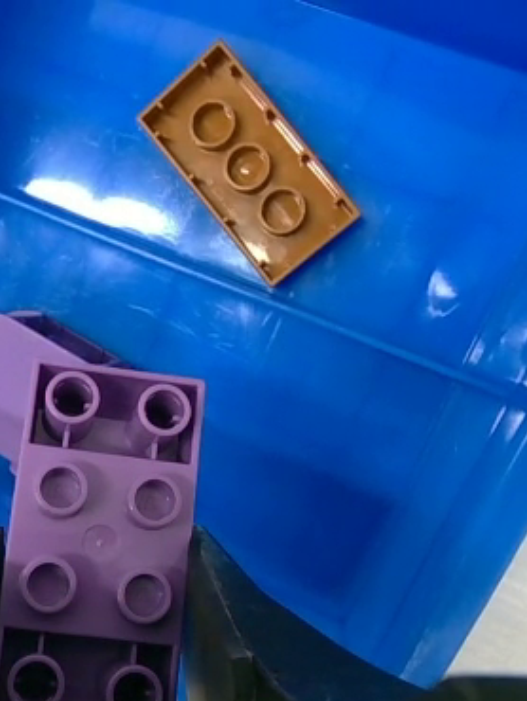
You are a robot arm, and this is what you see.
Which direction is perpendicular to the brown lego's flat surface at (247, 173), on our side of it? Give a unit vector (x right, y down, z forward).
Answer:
x=-0.10, y=0.08, z=-0.99
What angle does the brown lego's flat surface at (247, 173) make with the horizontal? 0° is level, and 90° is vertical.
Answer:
2°
